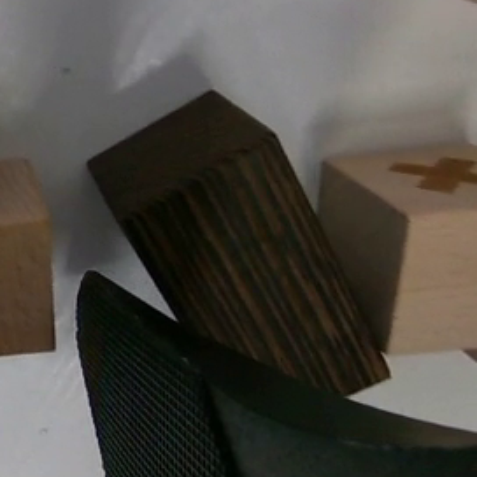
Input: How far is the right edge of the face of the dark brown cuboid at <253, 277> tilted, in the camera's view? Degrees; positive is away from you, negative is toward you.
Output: 24
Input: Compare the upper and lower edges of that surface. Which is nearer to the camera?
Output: upper
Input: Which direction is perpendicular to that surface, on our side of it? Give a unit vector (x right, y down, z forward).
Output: [0.34, 0.45, -0.83]
